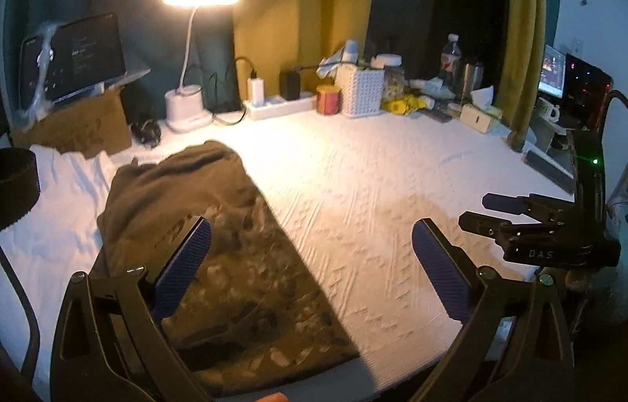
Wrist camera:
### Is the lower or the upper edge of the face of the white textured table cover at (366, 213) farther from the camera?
Upper.

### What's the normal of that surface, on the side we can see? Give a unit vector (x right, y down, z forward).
(0.03, -0.72, -0.69)

